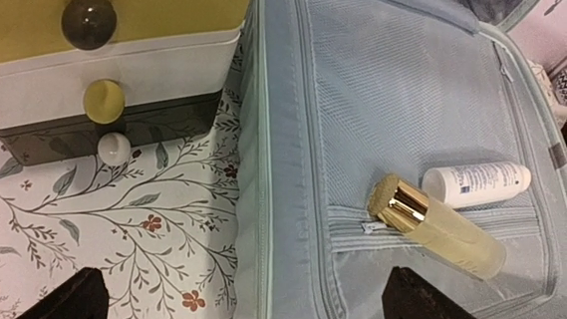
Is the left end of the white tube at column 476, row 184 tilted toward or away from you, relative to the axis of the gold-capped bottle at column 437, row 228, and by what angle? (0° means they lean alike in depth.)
4 deg toward.
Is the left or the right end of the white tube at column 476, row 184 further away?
Right.
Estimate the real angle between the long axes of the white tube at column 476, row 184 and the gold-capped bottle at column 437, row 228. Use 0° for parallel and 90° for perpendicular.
30 deg.
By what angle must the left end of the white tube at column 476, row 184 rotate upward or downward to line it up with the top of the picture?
Turn it 4 deg up.
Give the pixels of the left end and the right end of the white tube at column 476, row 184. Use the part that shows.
column 422, row 188 and column 531, row 179
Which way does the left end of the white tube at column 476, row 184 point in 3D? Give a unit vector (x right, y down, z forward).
(-0.98, -0.02, -0.18)
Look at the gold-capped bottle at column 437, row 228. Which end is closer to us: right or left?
Left.
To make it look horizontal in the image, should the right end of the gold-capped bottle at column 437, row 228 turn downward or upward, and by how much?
Turn it 33 deg up.
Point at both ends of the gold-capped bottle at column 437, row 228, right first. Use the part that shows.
column 500, row 269 and column 374, row 187
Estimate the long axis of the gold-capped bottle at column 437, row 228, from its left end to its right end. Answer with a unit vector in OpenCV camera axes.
(0.84, 0.52, 0.16)
